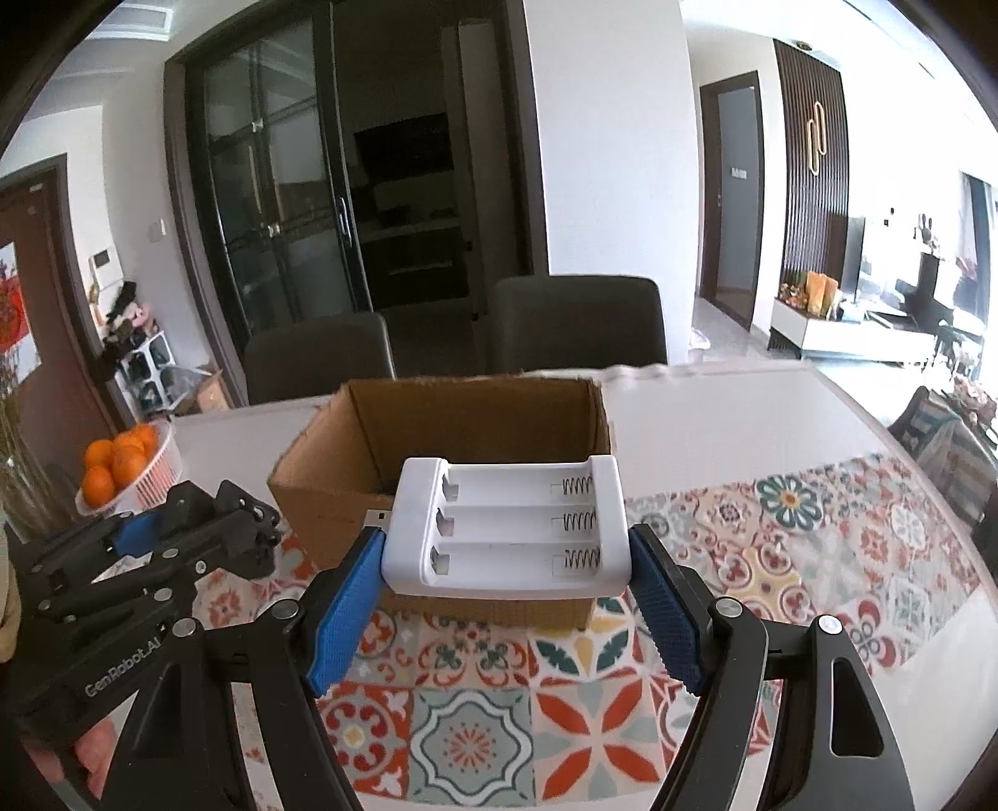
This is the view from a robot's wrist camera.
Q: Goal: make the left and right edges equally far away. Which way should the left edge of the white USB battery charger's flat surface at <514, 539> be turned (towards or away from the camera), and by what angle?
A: Turn it towards the camera by 4°
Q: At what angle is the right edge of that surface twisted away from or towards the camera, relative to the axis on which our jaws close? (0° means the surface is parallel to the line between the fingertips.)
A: Towards by 5°
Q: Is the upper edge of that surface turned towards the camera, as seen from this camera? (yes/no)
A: No
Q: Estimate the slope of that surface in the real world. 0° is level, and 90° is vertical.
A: 13°
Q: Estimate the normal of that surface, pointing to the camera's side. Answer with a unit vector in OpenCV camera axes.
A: [-0.10, -0.70, -0.71]
